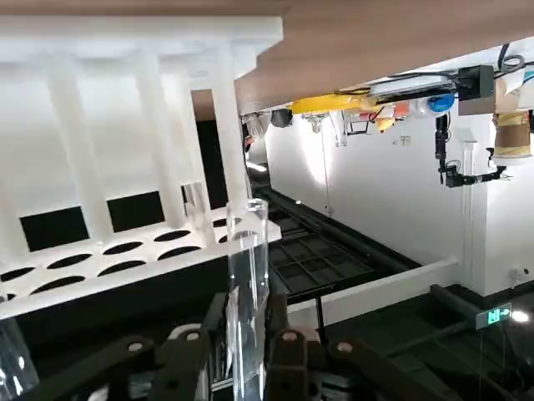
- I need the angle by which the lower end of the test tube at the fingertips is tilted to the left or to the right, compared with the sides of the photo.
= left by 1°
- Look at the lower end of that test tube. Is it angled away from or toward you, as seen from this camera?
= away
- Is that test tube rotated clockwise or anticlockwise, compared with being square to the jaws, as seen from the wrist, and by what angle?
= clockwise by 2°
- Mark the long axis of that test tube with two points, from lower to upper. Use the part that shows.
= (244, 400) and (249, 199)
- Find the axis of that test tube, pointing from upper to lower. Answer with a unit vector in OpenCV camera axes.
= [-0.03, 0.99, 0.10]
